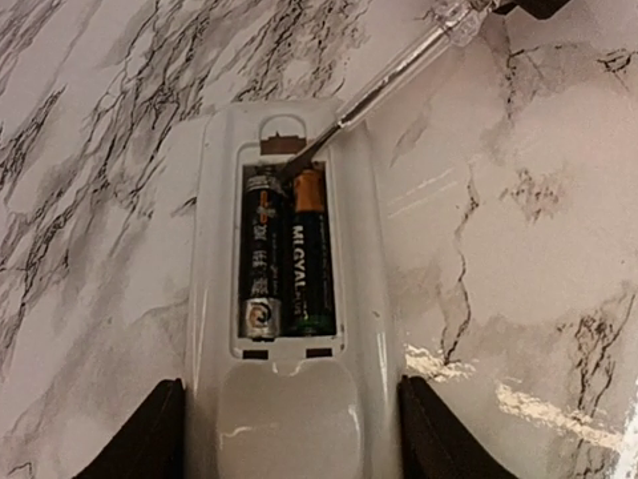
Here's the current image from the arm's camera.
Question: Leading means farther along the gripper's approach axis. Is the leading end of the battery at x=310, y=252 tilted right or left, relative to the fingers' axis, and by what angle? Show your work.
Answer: Ends: upper x=306, y=169; lower x=313, y=335
Axis, lower to upper (right, down, forward): (-0.05, -0.91, 0.41)
Fingers: (-0.06, -0.54, 0.84)
Result: 0 degrees

